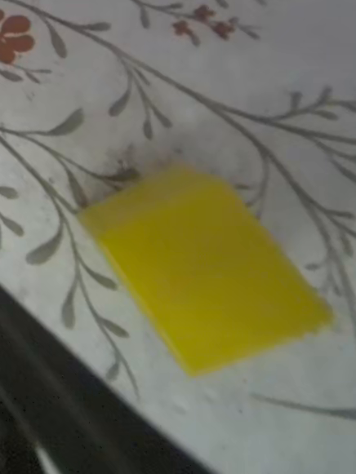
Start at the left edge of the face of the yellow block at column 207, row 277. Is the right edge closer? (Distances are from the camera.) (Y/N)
N

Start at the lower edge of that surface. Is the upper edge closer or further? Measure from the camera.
closer

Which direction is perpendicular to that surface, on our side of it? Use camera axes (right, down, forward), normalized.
x=0.26, y=0.16, z=-0.95

